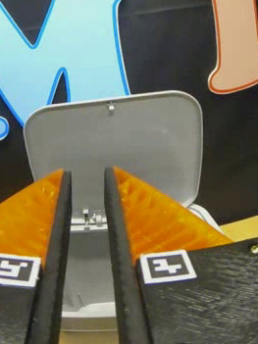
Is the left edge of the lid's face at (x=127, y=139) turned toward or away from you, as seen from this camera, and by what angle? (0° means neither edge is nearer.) toward by 6 deg
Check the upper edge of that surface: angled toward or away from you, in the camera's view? toward
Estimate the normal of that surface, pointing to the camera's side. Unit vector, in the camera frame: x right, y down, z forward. (0.09, 0.56, -0.82)
